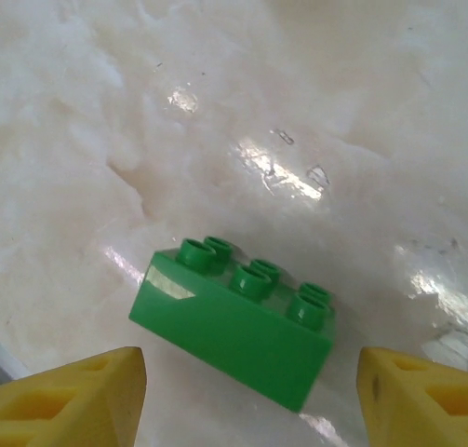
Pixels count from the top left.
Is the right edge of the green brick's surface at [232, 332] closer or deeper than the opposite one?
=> closer
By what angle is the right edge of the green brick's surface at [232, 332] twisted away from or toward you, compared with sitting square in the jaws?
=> toward me by 13°
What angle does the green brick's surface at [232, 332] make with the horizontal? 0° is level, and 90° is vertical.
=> 1°
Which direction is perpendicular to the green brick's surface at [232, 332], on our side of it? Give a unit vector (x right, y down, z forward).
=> x=-0.27, y=0.01, z=-0.96
